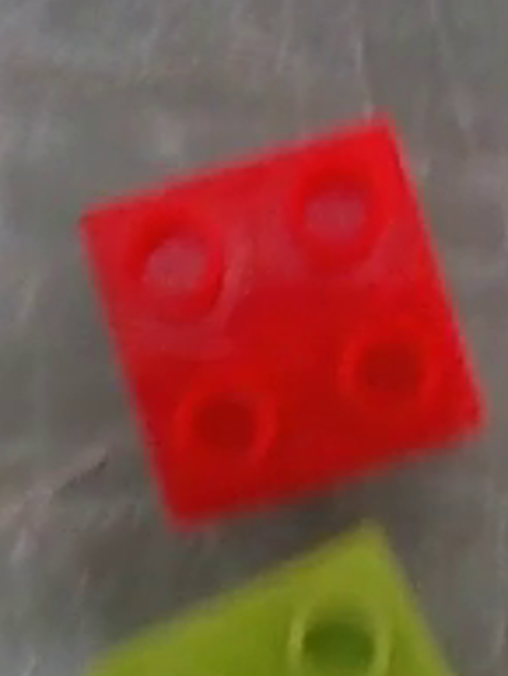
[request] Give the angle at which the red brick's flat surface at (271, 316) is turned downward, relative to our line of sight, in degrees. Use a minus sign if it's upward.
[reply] -3
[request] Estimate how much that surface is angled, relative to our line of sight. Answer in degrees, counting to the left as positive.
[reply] 3
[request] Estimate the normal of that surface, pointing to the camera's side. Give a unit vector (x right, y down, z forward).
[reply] x=-0.07, y=-0.04, z=-1.00
